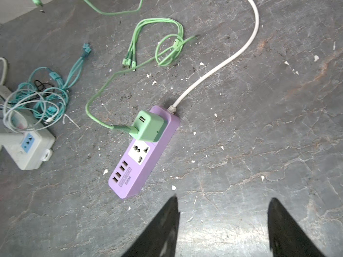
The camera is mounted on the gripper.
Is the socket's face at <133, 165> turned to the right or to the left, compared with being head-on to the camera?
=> left
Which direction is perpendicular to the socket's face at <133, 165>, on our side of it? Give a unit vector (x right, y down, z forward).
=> (-0.53, -0.13, -0.84)
